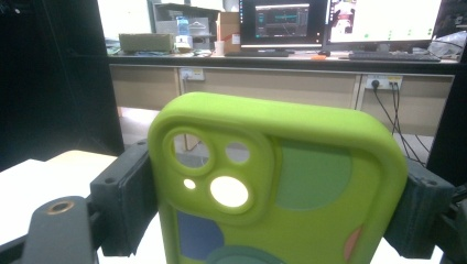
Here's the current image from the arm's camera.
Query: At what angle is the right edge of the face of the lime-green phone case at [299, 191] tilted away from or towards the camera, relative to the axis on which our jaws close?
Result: 11 degrees towards the camera
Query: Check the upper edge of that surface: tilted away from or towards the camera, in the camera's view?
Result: Towards the camera
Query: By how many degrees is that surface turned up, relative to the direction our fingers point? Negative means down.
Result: -3
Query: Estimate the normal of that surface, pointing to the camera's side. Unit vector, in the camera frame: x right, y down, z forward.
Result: (-0.18, 0.35, -0.92)
